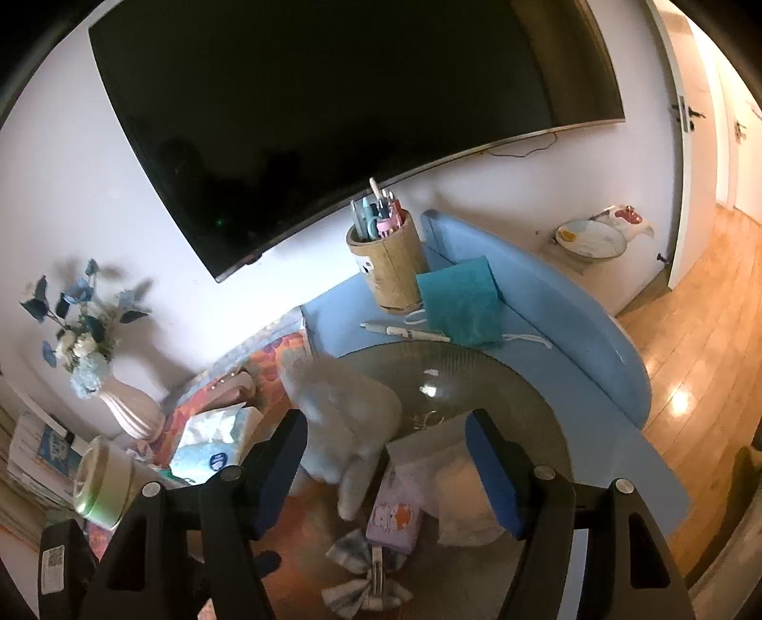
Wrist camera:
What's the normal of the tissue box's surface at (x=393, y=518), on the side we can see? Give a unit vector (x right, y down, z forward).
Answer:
x=-0.37, y=-0.68, z=-0.63
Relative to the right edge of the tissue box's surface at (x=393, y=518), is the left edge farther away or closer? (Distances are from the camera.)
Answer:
farther away
